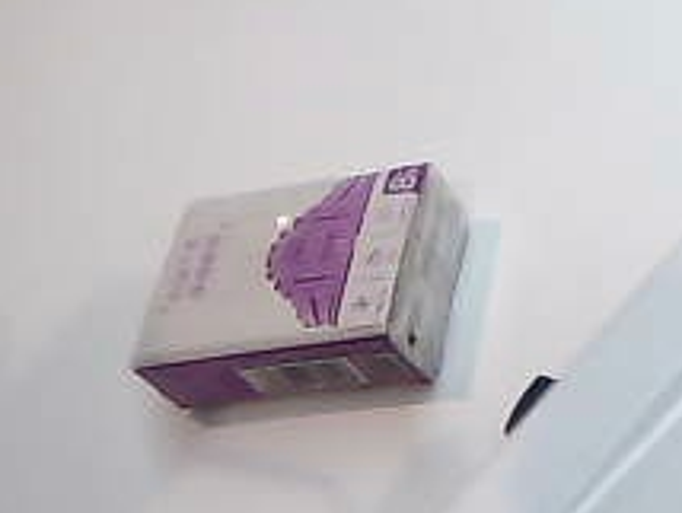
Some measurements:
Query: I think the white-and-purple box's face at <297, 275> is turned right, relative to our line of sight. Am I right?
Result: no
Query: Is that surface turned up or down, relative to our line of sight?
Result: up
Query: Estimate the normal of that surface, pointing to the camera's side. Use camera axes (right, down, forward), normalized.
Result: (-0.48, -0.58, -0.66)
